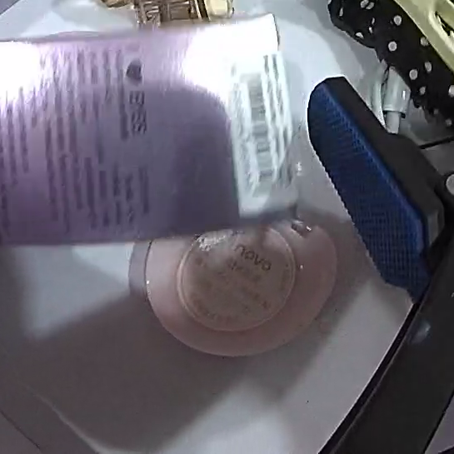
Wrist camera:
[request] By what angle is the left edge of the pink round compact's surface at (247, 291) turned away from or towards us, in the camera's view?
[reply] 12 degrees towards us.
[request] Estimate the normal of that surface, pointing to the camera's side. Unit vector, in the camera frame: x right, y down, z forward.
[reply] [0.17, 0.07, -0.98]
